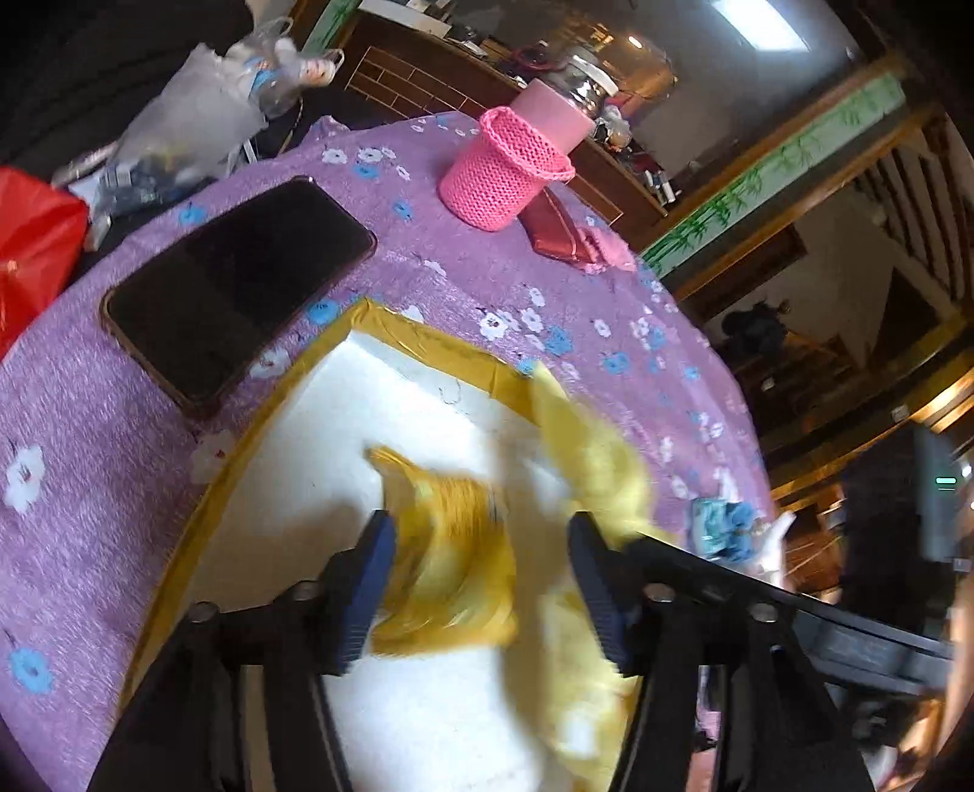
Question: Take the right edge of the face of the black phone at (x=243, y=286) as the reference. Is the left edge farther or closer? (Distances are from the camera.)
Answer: Closer

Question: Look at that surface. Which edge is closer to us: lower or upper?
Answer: The lower edge

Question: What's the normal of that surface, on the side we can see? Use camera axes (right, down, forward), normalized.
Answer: (0.68, -0.38, -0.63)

